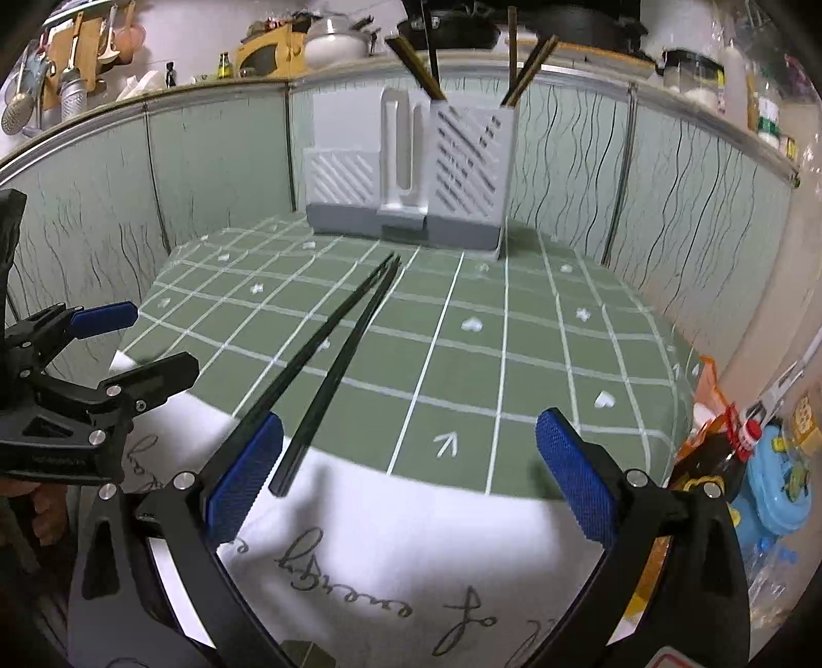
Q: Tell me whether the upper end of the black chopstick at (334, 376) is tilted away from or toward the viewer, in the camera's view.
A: away
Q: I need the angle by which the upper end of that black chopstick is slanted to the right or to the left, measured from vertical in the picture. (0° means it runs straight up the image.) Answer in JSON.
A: {"direction": "right", "degrees": 28}
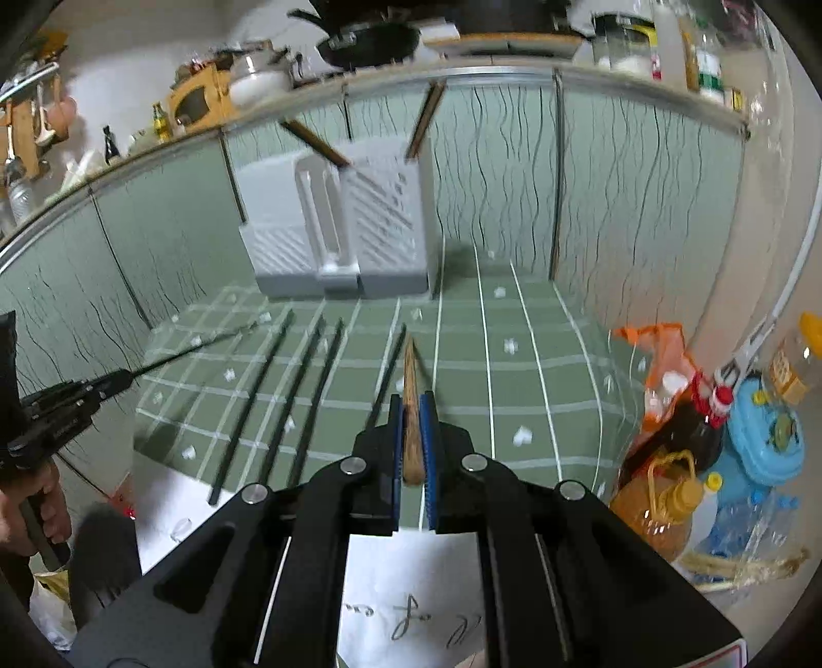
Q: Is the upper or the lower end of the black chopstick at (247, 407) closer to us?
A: lower
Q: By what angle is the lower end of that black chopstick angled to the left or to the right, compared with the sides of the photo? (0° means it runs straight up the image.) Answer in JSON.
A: {"direction": "left", "degrees": 23}
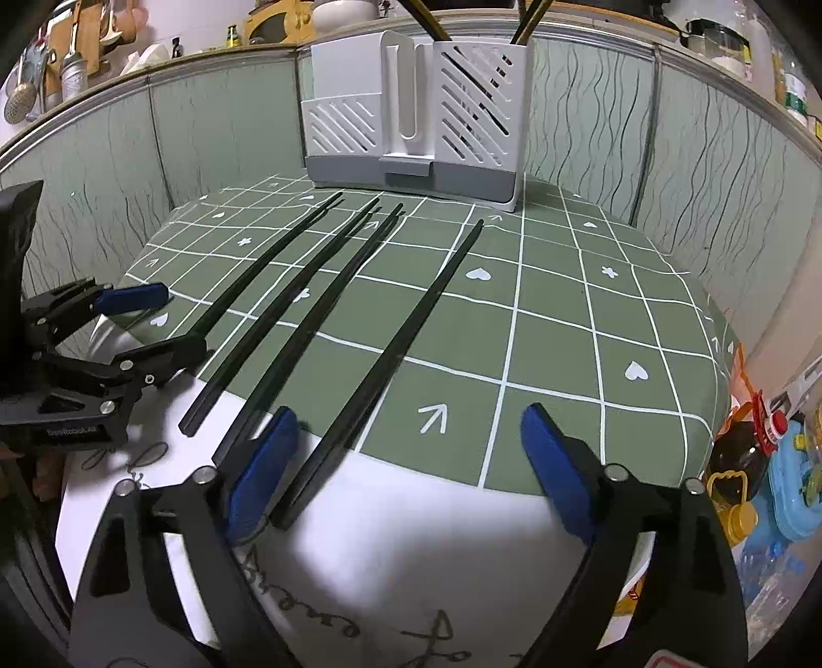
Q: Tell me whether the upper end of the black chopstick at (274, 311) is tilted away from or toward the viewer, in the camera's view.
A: away
